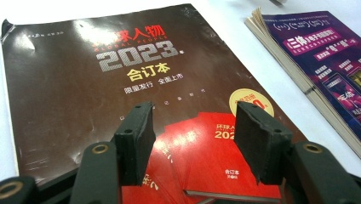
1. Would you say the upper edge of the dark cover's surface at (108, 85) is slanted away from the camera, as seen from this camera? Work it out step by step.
Normal (right, down, forward): (0.20, -0.53, -0.82)
Result: yes
